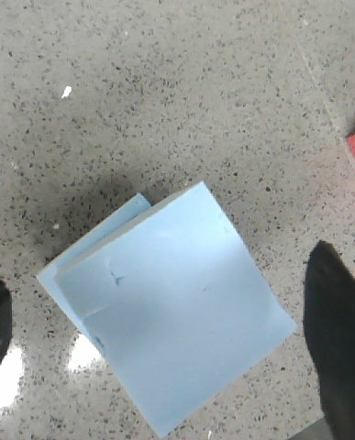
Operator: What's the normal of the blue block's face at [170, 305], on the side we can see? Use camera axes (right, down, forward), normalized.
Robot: (0.23, -0.05, -0.97)
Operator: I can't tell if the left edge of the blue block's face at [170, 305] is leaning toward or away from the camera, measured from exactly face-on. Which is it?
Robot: toward
